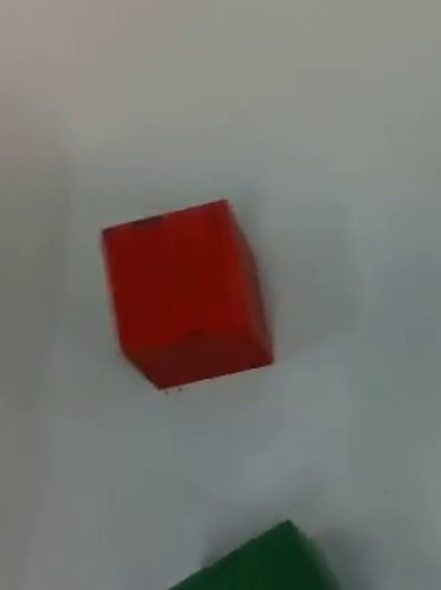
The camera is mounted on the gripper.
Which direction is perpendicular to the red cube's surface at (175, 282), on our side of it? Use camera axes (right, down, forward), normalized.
[-0.22, -0.36, -0.91]
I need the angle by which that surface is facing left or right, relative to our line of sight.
left by 16°
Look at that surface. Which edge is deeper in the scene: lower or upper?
upper
